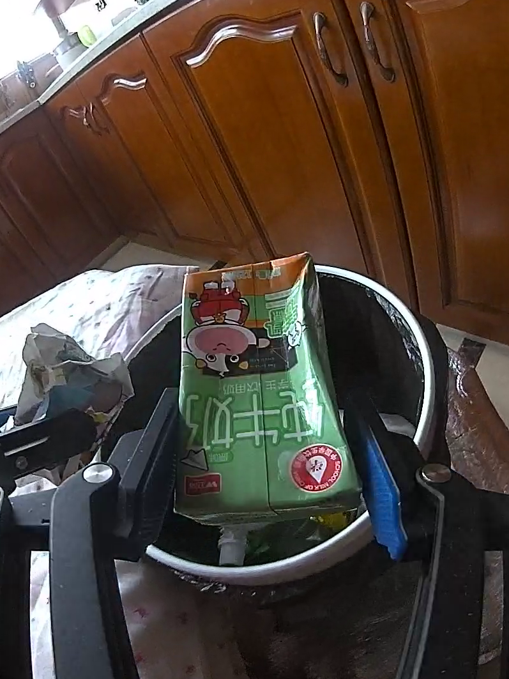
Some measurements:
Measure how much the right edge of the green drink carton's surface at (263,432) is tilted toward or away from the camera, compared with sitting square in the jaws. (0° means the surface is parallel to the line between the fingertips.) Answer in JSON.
{"direction": "toward", "degrees": 11}
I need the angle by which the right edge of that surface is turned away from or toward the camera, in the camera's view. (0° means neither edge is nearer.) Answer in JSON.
{"direction": "toward", "degrees": 12}
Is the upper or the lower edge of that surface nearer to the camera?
The lower edge
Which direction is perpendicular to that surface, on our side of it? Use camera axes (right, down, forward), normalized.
[-0.20, -0.56, -0.80]
